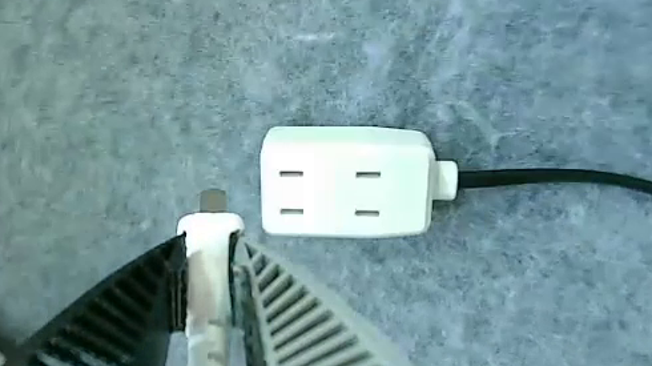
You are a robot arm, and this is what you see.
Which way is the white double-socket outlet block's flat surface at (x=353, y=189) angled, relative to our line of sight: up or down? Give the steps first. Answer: Normal (right, down, forward): [-0.06, 0.21, -0.98]
Result: Down
